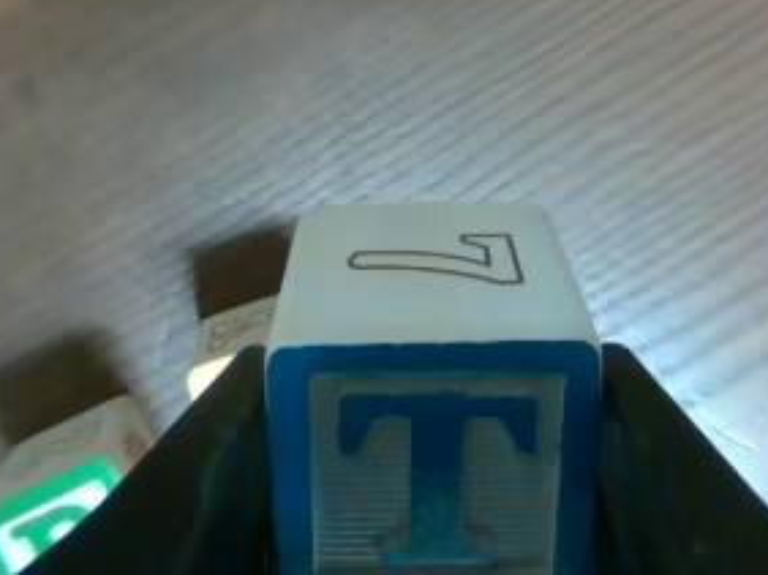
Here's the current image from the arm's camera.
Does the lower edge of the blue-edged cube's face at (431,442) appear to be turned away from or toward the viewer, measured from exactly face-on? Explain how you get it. Normal (right, down, forward): (-0.01, 0.34, -0.94)
Result: away
